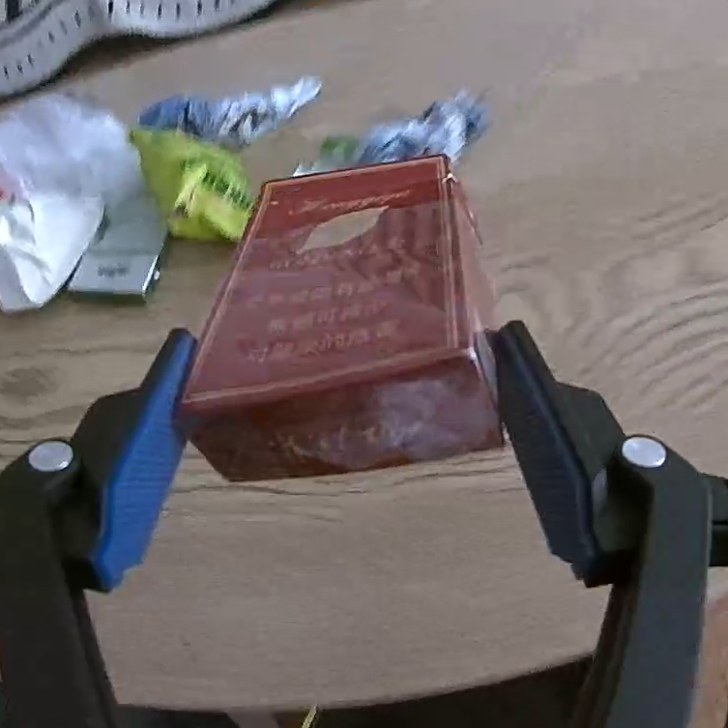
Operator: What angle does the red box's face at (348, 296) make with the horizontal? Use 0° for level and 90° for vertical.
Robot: 13 deg
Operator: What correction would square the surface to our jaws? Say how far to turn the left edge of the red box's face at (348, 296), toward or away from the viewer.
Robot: turn it 12 deg toward the viewer
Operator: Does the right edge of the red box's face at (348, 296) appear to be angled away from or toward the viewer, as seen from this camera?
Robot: toward
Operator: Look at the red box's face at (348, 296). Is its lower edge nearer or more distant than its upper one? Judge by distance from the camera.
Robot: nearer
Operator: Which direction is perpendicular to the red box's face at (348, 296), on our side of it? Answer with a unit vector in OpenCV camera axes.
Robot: [-0.19, -0.68, -0.71]
